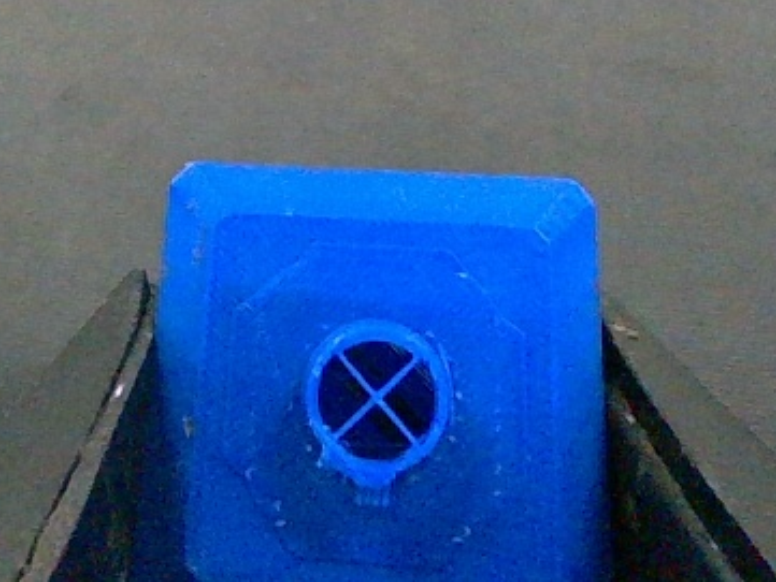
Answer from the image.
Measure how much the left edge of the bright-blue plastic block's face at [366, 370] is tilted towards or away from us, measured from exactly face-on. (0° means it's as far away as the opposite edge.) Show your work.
Normal (right, down, forward): [-0.01, -0.02, -1.00]
Result: away by 2 degrees
